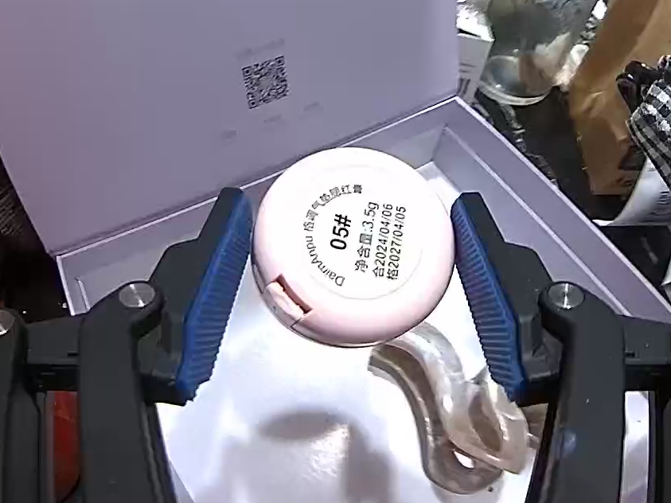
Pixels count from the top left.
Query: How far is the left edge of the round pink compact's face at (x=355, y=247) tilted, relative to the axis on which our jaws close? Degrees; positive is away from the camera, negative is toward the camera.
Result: -9
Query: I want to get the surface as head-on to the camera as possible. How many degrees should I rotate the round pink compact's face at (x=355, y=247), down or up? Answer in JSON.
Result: {"turn": "down", "degrees": 16}
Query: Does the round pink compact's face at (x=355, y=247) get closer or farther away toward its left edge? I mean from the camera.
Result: closer
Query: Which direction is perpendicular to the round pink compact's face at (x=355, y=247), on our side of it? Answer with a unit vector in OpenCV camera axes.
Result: x=0.15, y=-0.27, z=-0.95
